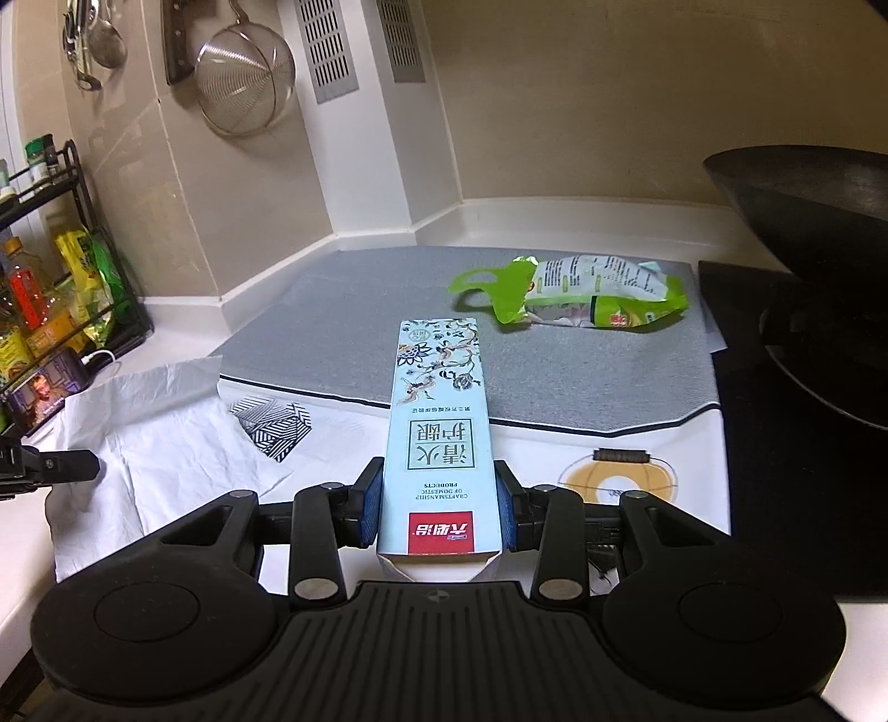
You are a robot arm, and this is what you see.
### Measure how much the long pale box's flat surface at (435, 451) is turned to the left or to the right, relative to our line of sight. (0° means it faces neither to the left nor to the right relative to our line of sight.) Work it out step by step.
Normal (right, down, forward): x=-0.07, y=-0.77, z=-0.64
Result: Left by 6 deg.

